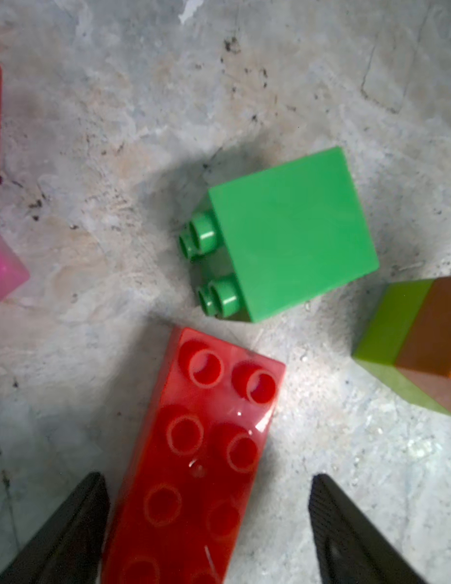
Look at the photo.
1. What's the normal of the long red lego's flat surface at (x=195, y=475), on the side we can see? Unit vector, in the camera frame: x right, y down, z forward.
[0.32, -0.06, -0.95]
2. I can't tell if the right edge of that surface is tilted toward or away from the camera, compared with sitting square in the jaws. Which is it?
Away
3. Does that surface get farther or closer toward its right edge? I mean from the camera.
Farther
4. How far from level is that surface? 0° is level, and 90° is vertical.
2 degrees
